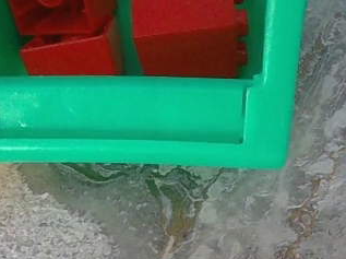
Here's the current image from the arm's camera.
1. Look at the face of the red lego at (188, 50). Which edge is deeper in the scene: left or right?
Right.
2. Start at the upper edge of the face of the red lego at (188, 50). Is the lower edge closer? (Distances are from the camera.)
No.
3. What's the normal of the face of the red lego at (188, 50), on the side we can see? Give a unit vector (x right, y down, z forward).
x=0.09, y=0.79, z=-0.60
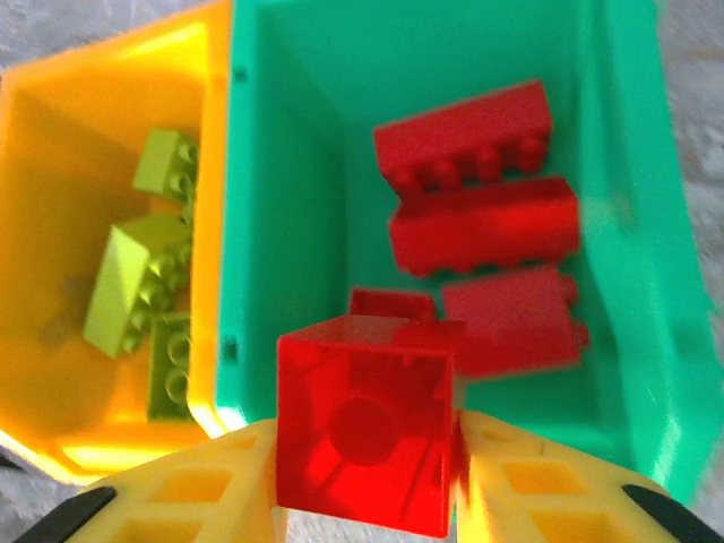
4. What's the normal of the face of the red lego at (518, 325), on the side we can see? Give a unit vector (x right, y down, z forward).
x=-0.33, y=-0.15, z=-0.93
